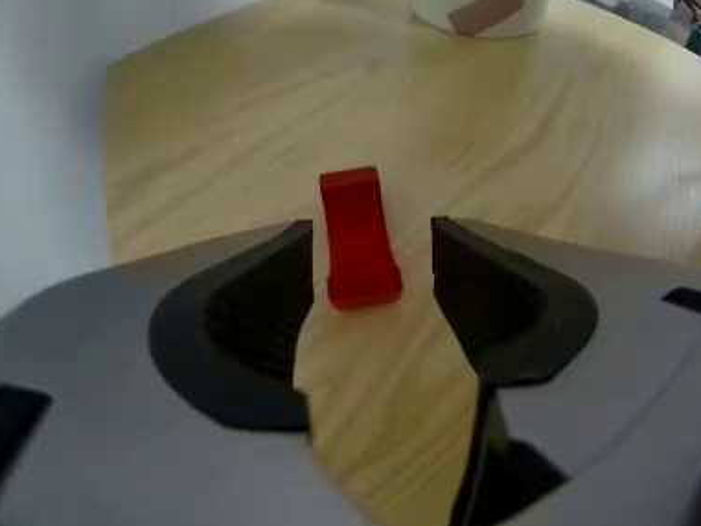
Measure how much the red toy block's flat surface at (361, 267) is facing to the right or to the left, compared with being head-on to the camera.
To the left by 6°.
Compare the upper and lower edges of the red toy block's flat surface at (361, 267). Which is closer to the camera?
The lower edge.
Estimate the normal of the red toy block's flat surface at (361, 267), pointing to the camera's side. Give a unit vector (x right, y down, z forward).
x=-0.13, y=-0.21, z=-0.97
